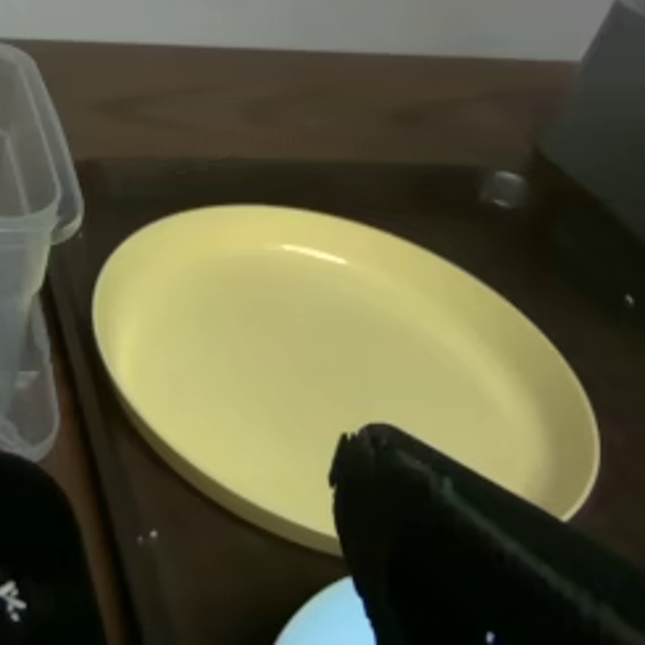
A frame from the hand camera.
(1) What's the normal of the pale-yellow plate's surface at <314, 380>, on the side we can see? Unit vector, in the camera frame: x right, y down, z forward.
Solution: [0.30, -0.74, -0.60]
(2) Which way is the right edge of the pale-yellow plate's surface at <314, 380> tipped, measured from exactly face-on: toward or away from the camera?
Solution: away
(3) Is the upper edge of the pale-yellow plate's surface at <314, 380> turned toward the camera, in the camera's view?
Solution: nope
